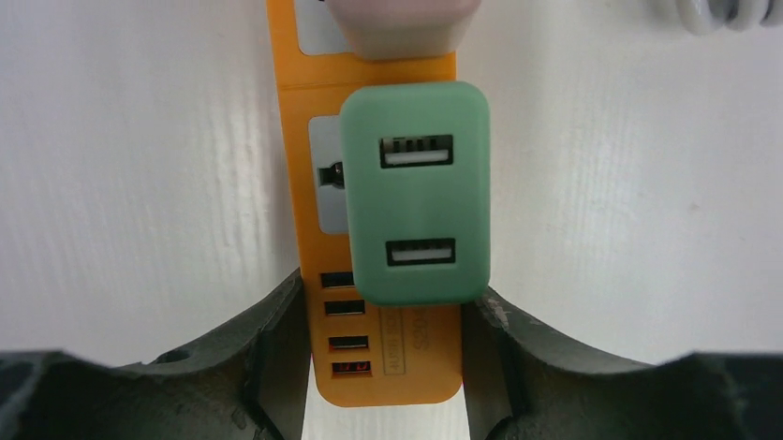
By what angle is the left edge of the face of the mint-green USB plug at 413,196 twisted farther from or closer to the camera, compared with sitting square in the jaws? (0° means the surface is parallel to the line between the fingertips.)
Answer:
0 degrees.
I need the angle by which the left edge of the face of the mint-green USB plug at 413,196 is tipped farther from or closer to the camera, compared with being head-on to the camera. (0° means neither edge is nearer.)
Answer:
Closer to the camera by 3 degrees.
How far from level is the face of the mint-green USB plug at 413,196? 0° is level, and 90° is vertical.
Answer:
7 degrees.
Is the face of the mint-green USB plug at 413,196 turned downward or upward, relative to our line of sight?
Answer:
Downward.
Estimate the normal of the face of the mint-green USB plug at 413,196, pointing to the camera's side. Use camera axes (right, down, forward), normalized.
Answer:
x=0.01, y=0.27, z=-0.96
